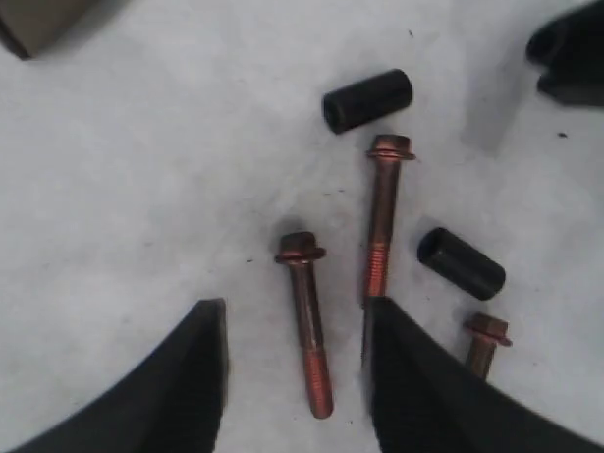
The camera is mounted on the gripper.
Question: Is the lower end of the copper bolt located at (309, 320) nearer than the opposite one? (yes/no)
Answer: no

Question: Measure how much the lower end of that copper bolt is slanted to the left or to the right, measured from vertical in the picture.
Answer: right by 8°

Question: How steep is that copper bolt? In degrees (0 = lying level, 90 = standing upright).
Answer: 4°

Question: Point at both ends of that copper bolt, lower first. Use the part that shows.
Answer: (323, 418) and (297, 233)

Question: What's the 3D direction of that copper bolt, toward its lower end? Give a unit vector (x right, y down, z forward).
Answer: x=0.14, y=0.98, z=0.13

